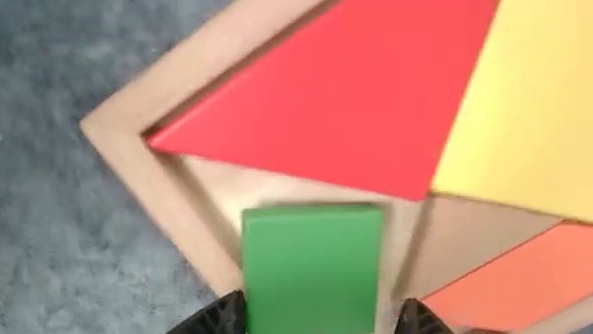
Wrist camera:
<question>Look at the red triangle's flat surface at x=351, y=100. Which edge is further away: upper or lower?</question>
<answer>Lower.</answer>
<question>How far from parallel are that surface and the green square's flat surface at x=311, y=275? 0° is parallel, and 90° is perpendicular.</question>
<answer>6°.</answer>
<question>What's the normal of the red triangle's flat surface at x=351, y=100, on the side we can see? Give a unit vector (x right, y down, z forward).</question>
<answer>[0.00, 0.28, -0.96]</answer>
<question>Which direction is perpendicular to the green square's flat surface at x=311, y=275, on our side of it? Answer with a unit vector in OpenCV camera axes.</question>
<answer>[0.09, 0.24, -0.97]</answer>
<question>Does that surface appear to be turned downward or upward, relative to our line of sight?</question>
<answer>Down.</answer>
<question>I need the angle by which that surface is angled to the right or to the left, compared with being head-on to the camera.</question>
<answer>Right by 8°.</answer>
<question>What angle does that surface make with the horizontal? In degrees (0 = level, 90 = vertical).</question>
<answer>5°.</answer>
